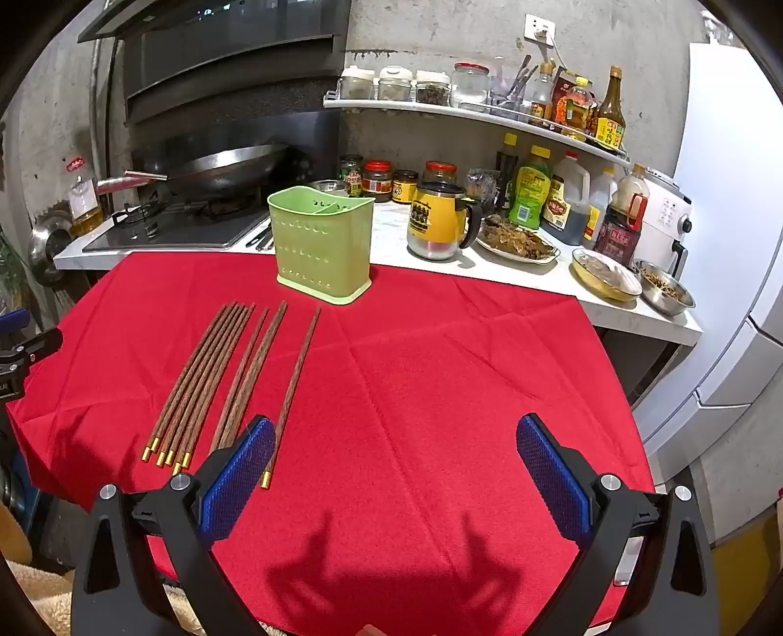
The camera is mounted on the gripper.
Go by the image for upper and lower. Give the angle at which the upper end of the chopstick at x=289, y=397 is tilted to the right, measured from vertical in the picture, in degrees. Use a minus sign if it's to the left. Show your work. Ends: upper x=318, y=306; lower x=265, y=489
Result: 16
